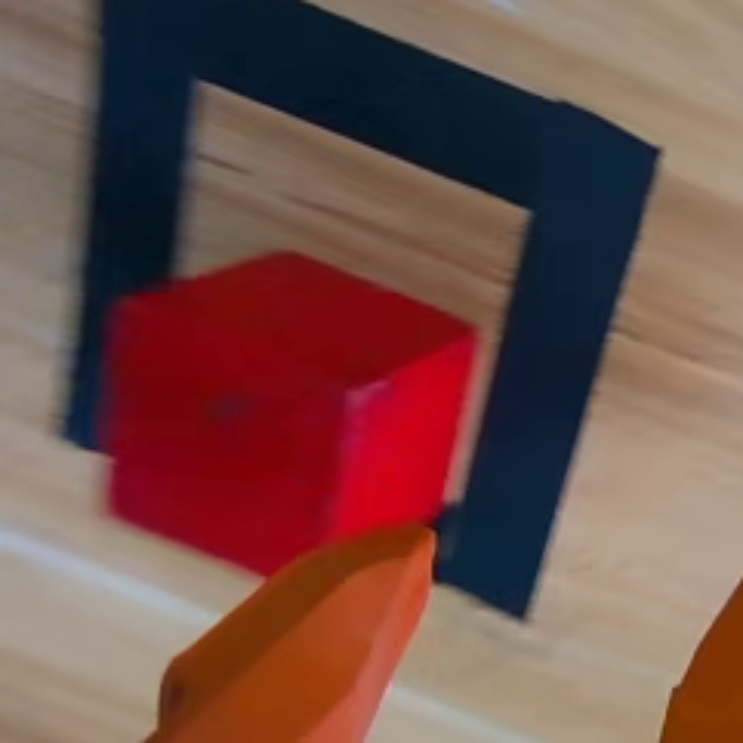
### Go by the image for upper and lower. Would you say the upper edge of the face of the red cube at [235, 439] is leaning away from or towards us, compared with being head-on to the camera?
towards us

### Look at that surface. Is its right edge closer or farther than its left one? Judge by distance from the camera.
closer

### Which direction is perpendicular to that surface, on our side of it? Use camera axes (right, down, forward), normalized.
[-0.52, 0.31, -0.79]

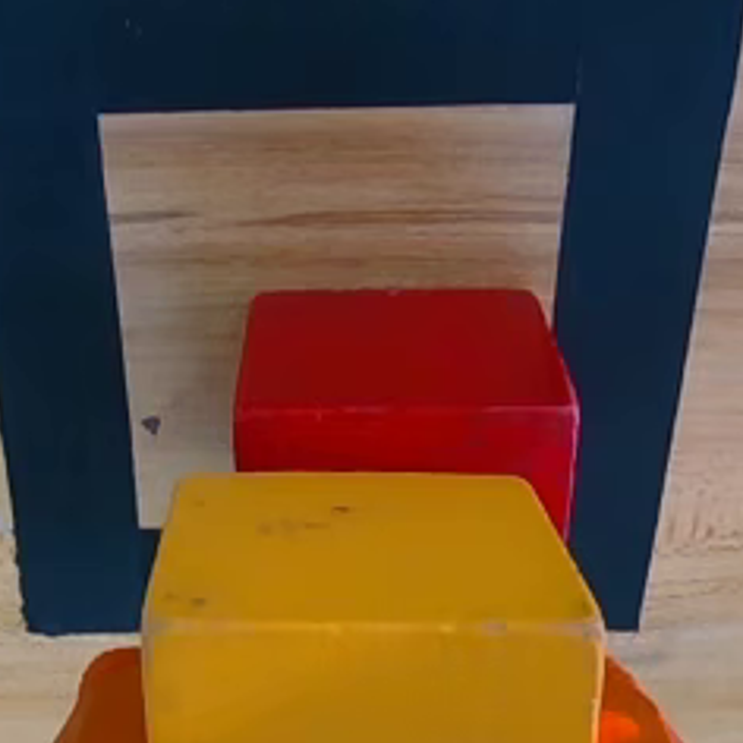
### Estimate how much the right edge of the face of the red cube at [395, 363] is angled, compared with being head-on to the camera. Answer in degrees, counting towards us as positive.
-1

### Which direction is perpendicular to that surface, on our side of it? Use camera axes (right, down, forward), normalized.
[0.00, -0.93, -0.36]

